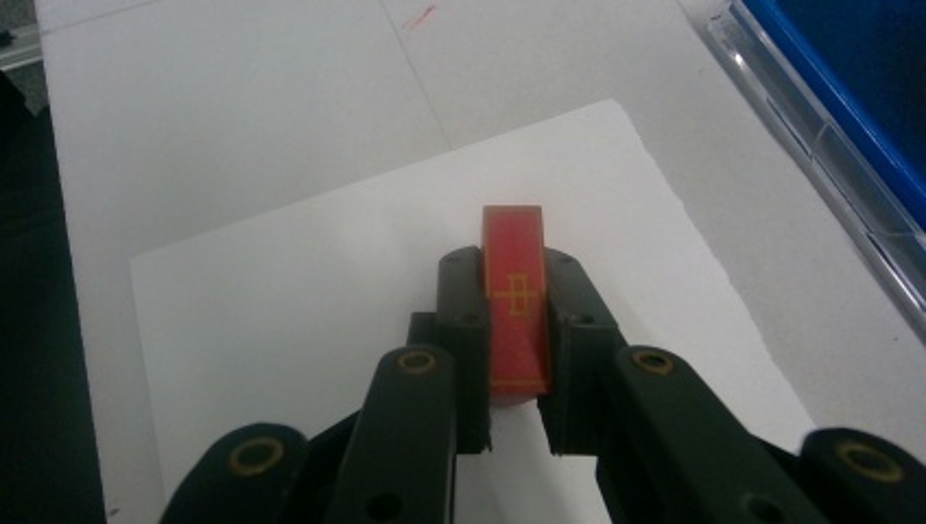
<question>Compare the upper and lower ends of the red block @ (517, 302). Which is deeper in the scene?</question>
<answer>upper</answer>
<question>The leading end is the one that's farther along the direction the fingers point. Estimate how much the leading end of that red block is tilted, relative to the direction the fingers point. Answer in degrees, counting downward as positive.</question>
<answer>-49</answer>
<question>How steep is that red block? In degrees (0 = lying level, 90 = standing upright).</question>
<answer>4°</answer>
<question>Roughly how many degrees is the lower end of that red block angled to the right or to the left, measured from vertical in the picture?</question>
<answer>right by 2°</answer>
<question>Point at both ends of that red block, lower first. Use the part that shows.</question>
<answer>(520, 402) and (513, 205)</answer>
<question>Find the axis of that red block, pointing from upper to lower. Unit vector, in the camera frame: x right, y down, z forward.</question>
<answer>(-0.01, 0.92, -0.39)</answer>
